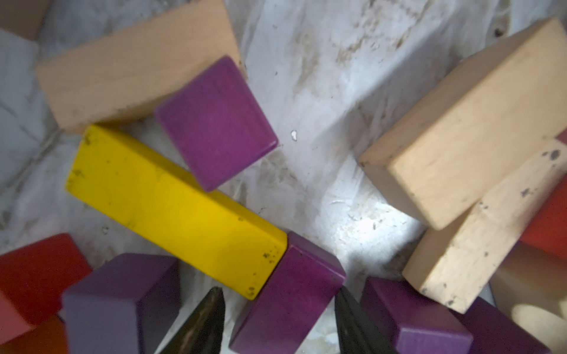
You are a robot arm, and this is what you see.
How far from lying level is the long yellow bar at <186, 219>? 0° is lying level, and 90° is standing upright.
1 degree

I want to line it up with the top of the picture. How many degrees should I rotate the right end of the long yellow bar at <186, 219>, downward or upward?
Turn it 31 degrees up

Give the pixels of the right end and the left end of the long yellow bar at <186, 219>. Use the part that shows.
<274, 272> and <67, 148>

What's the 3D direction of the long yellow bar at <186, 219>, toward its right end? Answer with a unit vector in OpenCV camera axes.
(0.84, 0.52, 0.11)

